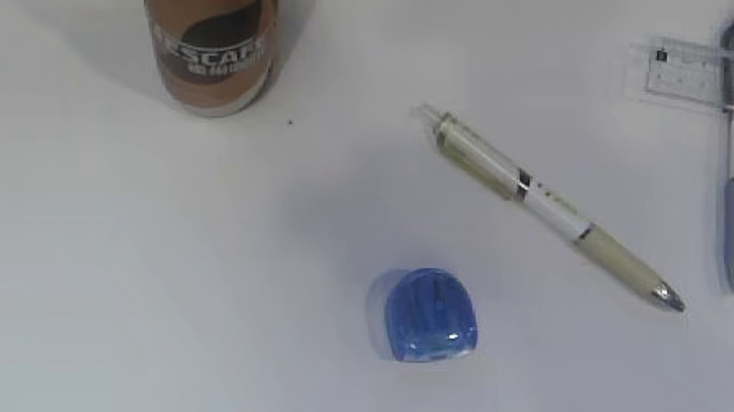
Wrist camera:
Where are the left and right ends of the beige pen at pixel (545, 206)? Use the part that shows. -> (418, 111) and (683, 310)
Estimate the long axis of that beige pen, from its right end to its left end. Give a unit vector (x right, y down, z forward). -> x=-0.78, y=-0.62, z=0.10
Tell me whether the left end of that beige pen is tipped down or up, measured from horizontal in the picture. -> up
